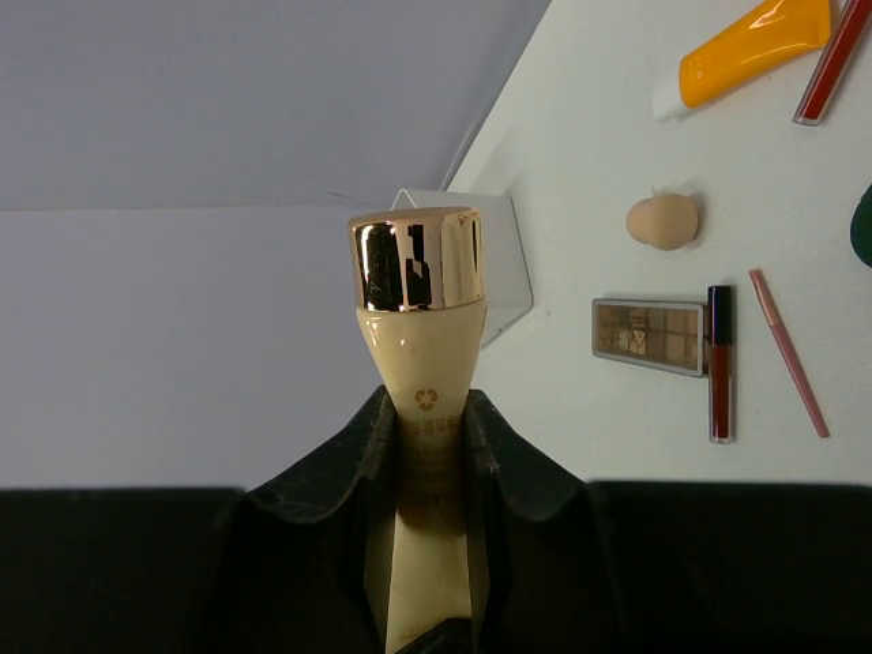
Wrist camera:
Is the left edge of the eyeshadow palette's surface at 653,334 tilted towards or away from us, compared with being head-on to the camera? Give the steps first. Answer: Normal (right, down, forward): (-0.95, 0.08, -0.31)
Result: Away from us
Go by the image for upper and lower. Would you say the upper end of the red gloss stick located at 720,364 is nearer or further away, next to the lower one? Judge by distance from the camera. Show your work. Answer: Ends: upper 720,286; lower 720,443
Axis, lower to upper (right, down, forward): (-0.04, -0.99, -0.09)
Result: Nearer
